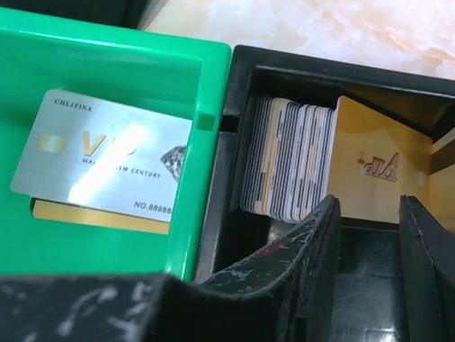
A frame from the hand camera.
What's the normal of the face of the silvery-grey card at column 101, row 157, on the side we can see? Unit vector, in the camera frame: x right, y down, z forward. x=-0.22, y=-0.08, z=-0.97
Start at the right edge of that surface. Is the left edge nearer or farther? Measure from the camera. Farther
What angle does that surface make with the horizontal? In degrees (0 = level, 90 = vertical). 2°
